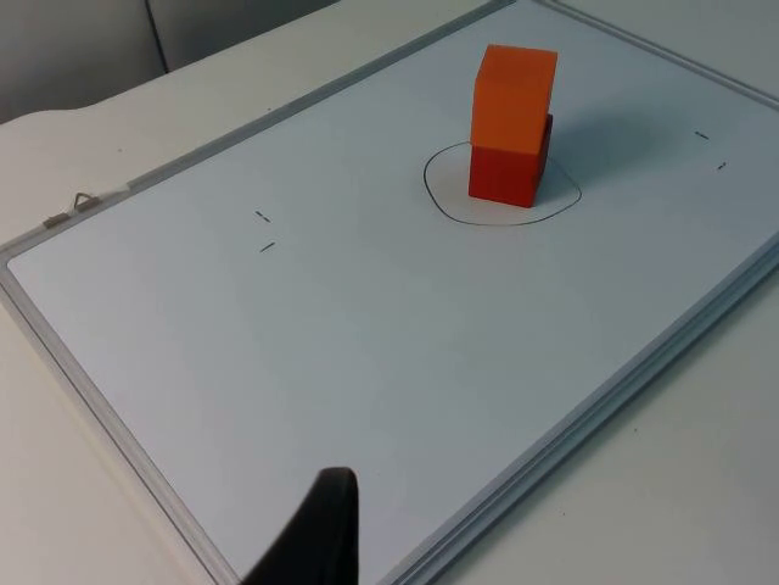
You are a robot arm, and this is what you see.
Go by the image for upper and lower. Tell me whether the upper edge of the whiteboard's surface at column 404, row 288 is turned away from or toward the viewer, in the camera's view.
Away from the viewer
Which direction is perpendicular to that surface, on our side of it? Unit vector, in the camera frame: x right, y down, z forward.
[-0.04, -0.67, -0.74]
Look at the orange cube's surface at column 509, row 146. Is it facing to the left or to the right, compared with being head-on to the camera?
To the left
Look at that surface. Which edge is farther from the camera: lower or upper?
The lower edge
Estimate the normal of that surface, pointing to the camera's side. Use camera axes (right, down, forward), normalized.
[-0.30, 0.73, -0.61]
